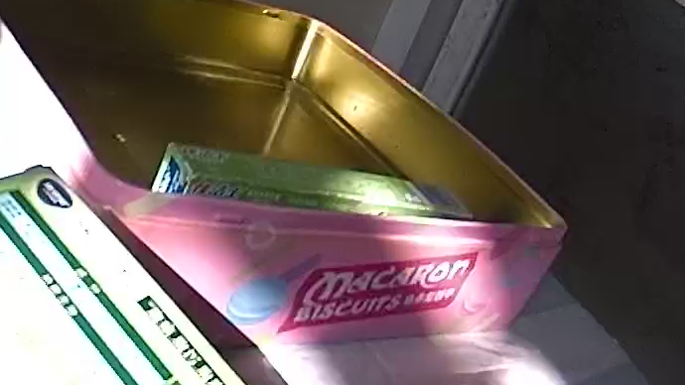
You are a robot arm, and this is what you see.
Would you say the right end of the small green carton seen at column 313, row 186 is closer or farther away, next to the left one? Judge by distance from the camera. farther away
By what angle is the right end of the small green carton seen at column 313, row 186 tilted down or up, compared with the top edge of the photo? down by 8°
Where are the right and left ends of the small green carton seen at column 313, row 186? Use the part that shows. column 469, row 209 and column 154, row 166
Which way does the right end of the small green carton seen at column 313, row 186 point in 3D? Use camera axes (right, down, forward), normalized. [0.76, 0.10, 0.64]
